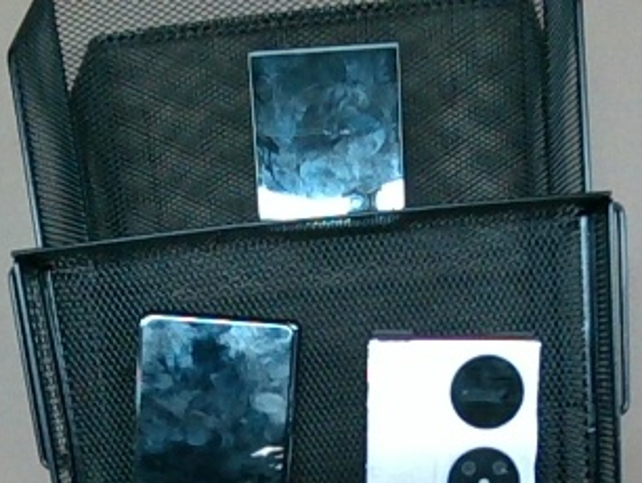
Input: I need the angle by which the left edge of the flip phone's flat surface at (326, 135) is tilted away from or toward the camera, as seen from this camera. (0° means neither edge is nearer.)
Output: away from the camera by 4 degrees
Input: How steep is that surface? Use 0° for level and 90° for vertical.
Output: 6 degrees
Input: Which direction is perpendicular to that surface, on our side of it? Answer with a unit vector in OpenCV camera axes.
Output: [-0.08, -0.02, -1.00]
